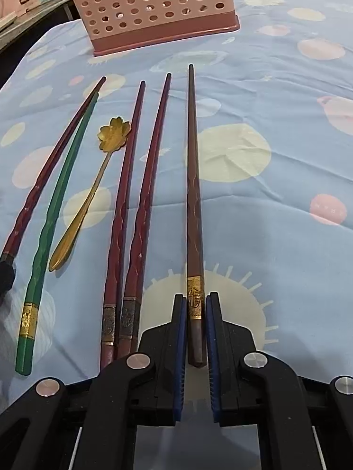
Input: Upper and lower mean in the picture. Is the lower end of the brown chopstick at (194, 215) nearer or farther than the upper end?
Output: Nearer
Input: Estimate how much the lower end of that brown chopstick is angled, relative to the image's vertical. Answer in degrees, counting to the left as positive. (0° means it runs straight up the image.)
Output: -1
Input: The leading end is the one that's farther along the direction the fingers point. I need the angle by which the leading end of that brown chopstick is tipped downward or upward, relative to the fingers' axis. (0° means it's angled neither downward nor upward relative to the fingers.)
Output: 43° up
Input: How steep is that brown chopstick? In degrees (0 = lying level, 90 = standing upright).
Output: 1°
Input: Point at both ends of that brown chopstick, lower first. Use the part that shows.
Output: (197, 367) and (190, 64)
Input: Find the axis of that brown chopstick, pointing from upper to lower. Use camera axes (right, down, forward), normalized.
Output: [-0.01, 0.85, -0.52]
